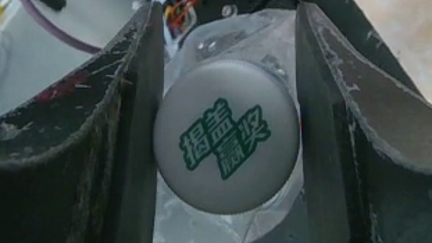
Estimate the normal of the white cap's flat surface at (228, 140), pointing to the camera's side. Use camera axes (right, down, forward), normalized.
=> x=-0.04, y=0.11, z=-0.99
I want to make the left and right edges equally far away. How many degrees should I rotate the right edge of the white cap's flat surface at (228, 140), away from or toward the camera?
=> Turn it 1° away from the camera
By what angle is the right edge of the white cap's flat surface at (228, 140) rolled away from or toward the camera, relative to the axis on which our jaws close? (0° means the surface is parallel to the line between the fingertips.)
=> 0°
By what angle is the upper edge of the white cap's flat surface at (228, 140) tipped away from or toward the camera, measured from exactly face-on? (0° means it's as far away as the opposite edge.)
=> 8° toward
